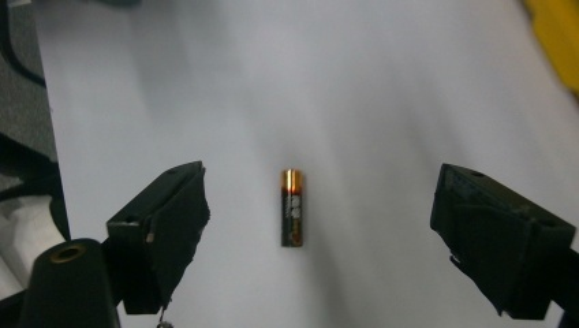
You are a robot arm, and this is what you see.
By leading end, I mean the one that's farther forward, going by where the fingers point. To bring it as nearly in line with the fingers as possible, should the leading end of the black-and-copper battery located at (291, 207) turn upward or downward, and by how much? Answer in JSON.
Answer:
{"turn": "down", "degrees": 60}
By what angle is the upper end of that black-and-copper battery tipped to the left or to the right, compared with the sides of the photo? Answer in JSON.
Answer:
{"direction": "left", "degrees": 1}
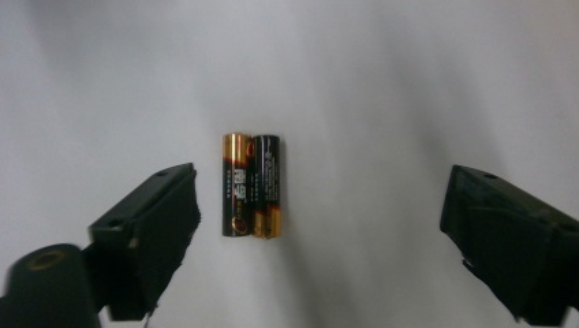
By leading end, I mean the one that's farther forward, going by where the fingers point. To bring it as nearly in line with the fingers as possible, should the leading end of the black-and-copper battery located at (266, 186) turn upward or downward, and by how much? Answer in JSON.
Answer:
{"turn": "down", "degrees": 68}
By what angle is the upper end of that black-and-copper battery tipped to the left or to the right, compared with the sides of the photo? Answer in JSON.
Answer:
{"direction": "left", "degrees": 1}
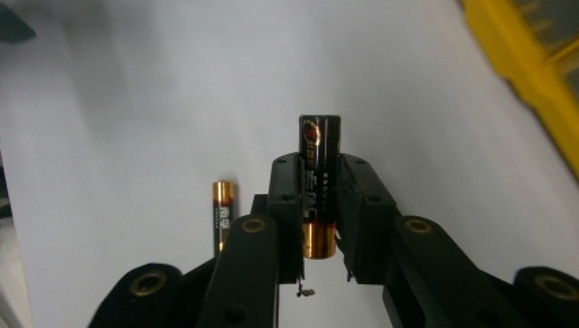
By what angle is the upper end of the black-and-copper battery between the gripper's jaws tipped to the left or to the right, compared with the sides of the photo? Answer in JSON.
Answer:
{"direction": "right", "degrees": 1}
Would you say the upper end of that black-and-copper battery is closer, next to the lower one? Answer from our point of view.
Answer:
yes
